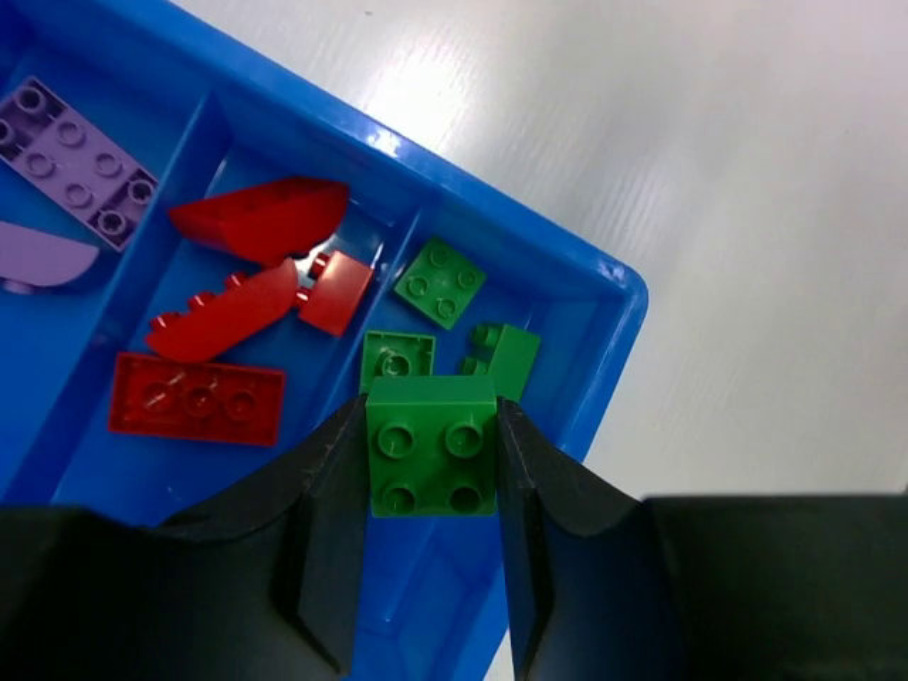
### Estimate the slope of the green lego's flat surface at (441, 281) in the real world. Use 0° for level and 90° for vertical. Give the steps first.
Normal (right, down, forward): x=0.26, y=0.17, z=-0.95
Up: x=0.27, y=0.05, z=-0.96
Result: 7°.

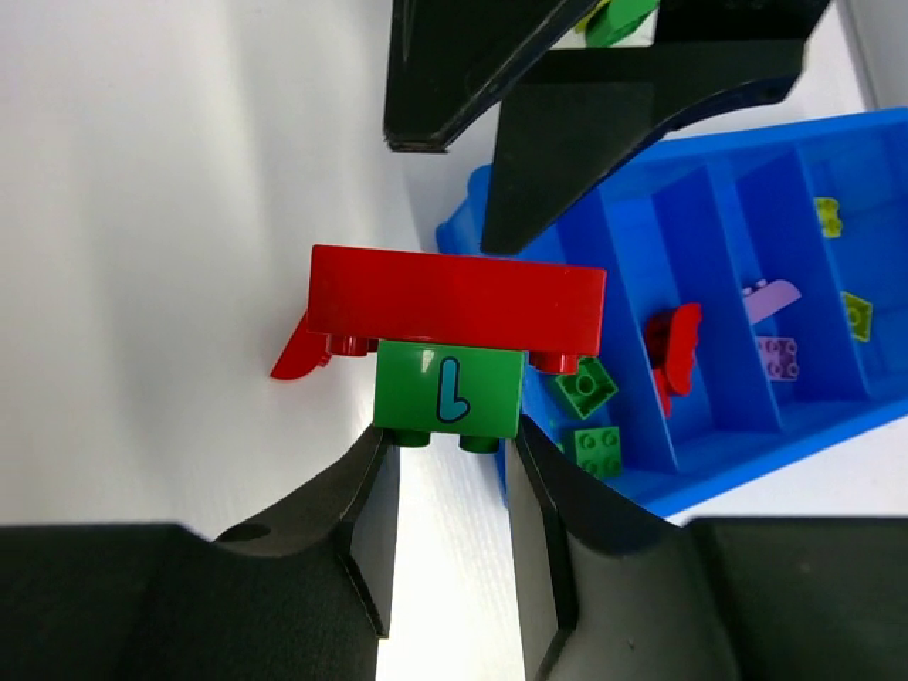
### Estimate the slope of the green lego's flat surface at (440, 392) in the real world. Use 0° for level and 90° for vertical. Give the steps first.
Normal (right, down, forward): x=-0.02, y=0.05, z=-1.00
Up: x=0.29, y=-0.13, z=-0.95
Result: 21°.

